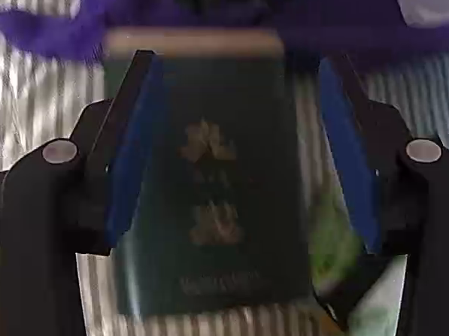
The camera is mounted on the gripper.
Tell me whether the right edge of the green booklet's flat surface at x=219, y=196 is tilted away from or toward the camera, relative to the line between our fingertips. Away
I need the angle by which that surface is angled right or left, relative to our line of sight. Right by 11 deg
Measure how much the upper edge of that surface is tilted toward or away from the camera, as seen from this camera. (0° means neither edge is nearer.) 0 deg
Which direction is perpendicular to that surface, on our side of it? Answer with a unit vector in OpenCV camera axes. [0.20, -0.07, -0.98]
